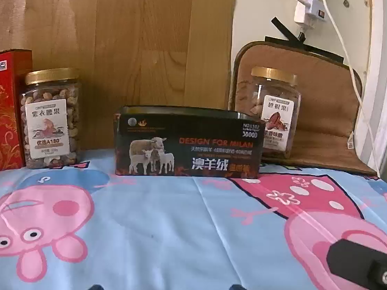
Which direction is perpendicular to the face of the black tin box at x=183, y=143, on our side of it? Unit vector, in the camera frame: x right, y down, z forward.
(0.15, 0.24, -0.96)
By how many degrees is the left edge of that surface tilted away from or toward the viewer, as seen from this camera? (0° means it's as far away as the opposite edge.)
7° toward the viewer
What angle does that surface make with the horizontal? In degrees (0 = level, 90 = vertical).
87°
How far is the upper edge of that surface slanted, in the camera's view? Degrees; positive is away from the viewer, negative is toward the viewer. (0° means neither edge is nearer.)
-14
